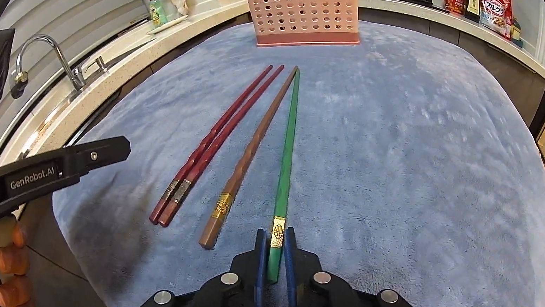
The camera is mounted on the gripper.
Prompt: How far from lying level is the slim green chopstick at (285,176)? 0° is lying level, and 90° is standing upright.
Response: 0°.

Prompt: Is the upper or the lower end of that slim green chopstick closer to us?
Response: The lower end.

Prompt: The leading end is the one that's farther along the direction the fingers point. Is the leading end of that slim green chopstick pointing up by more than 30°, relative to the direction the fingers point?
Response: Yes.

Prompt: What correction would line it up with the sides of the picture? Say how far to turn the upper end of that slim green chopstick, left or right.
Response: Turn it 7° left.

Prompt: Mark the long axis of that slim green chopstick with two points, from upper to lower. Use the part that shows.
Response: (297,69) and (270,283)

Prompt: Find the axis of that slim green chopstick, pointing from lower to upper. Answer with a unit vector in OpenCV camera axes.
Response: x=0.13, y=-0.73, z=0.67

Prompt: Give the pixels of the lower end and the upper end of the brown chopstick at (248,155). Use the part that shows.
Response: (204,248) and (297,66)

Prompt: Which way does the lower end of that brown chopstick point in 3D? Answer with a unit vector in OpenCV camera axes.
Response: x=-0.30, y=0.71, z=-0.64

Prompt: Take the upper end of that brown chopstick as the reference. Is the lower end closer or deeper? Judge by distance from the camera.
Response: Closer.

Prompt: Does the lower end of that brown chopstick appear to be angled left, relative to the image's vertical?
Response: Yes.

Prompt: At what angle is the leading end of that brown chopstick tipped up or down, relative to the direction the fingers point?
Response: 41° up.

